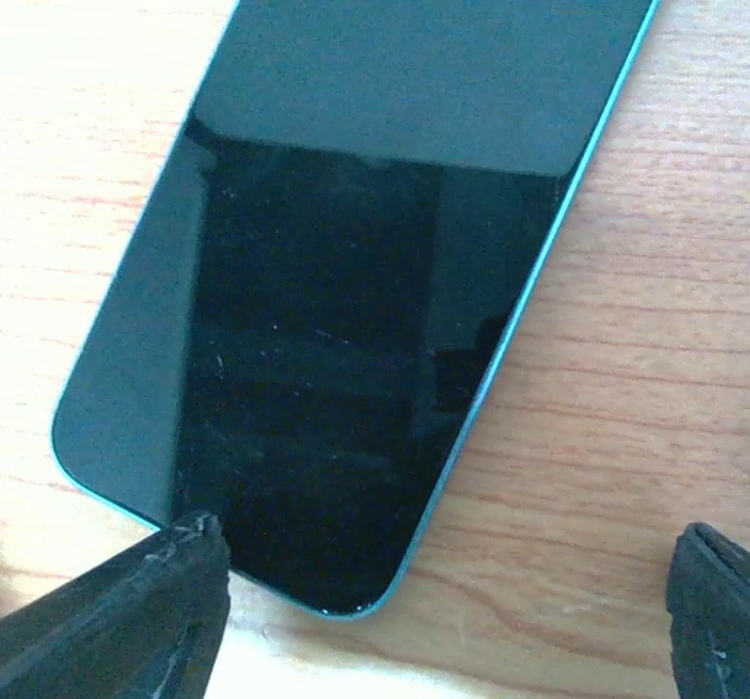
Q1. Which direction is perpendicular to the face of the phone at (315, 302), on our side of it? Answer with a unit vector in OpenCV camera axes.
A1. [-0.21, -0.07, -0.97]

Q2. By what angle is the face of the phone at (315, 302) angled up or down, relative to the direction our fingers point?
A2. 32° up

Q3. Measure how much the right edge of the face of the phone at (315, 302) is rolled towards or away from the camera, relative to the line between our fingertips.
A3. 4° towards

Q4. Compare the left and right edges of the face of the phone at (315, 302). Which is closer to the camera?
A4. right

